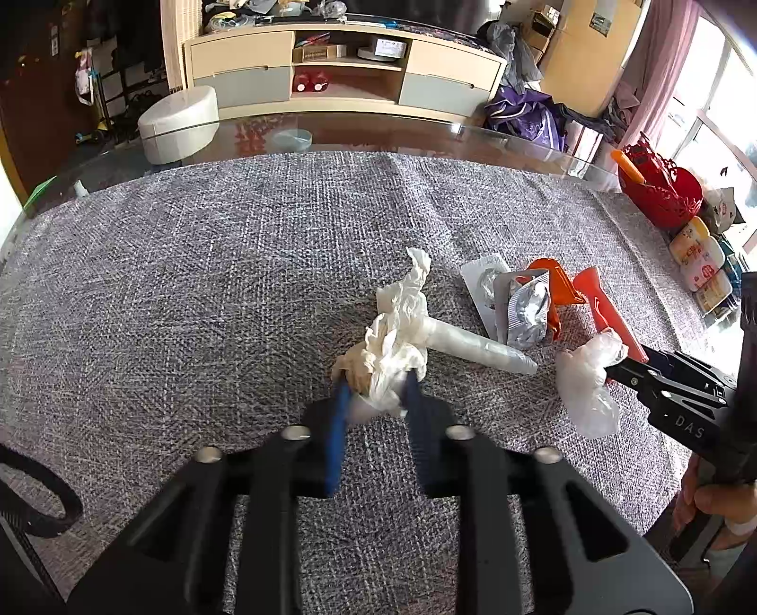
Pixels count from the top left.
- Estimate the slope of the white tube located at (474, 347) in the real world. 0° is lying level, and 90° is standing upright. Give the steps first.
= Ends: right (536, 369); left (411, 324)
Axis, left to right (right, down, forward): x=0.91, y=0.34, z=0.23
Up: x=0.15, y=-0.51, z=-0.84
Result: 13°
